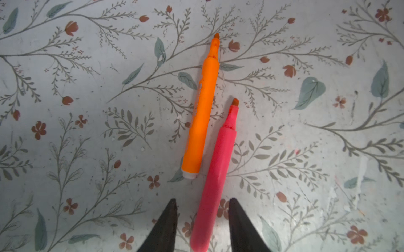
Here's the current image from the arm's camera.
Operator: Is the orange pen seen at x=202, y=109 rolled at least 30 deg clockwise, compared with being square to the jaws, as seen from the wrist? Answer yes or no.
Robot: No
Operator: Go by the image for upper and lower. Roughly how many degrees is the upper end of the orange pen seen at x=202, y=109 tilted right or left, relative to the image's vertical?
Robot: 11 deg right
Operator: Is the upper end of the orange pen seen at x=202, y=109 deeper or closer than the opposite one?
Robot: Deeper
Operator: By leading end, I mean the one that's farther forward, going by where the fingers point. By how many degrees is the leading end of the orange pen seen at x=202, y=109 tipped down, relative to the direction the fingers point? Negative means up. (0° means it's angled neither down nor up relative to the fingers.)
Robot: -59
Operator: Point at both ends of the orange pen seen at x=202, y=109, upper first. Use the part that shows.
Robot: x=217, y=33 and x=189, y=178
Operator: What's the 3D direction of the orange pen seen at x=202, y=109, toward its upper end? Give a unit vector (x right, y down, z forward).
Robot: [0.20, -0.98, 0.08]
